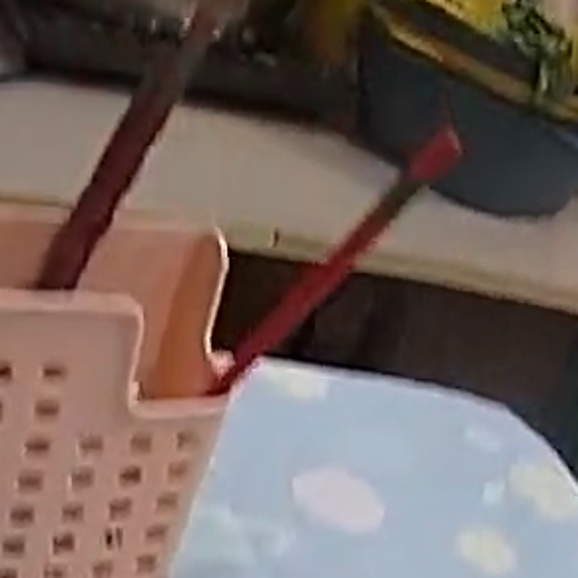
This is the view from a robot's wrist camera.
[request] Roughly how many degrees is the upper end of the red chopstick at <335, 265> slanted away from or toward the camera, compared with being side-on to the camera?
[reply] Toward by 5°
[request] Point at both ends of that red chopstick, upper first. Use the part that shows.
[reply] <456, 133> and <211, 396>
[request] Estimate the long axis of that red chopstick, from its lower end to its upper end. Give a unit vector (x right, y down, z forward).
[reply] (0.69, -0.72, -0.12)
